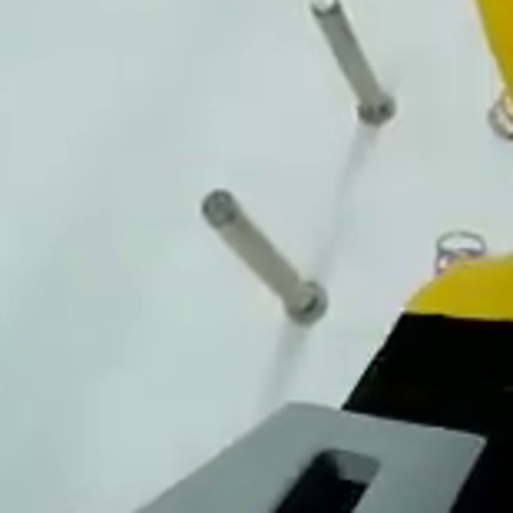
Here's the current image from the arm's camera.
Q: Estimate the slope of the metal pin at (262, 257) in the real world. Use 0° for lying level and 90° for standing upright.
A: 90°
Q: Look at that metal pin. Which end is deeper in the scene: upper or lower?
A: the lower end
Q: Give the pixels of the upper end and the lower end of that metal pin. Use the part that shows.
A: (208, 195) and (319, 316)
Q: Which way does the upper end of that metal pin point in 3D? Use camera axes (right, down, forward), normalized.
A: (-0.49, -0.53, -0.69)
